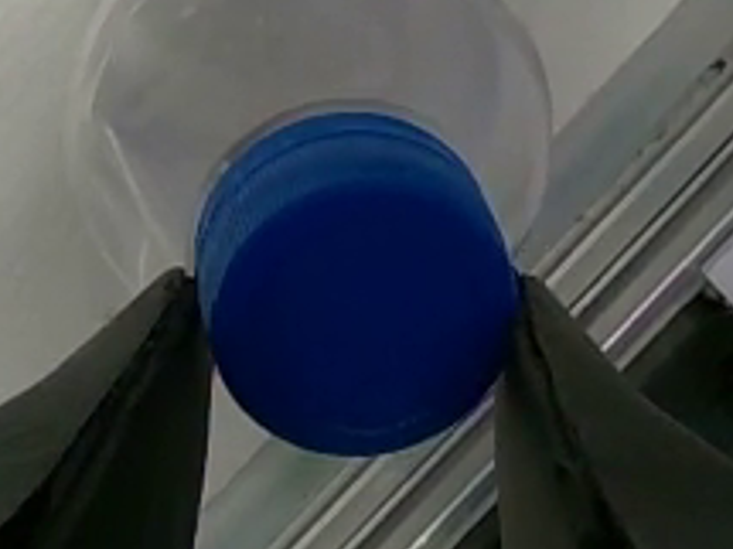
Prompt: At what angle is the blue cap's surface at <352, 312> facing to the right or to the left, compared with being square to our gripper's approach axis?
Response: to the right by 11°

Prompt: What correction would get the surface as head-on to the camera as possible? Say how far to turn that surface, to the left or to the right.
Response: turn it to the left by 7°

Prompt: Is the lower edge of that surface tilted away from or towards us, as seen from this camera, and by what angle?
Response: away from us by 21°

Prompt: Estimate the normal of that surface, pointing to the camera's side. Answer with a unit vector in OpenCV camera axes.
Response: [0.12, 0.33, -0.94]

